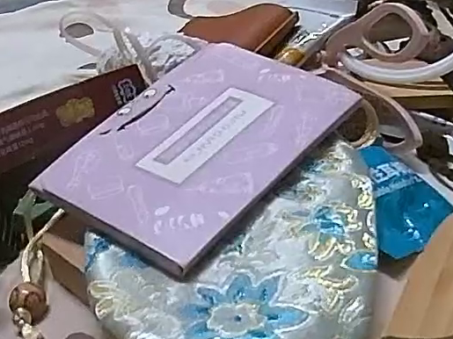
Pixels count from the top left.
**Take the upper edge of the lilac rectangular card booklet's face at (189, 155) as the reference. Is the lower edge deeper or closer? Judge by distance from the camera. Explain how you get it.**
Normal (right, down, forward): [-0.07, -0.72, -0.69]
Result: closer

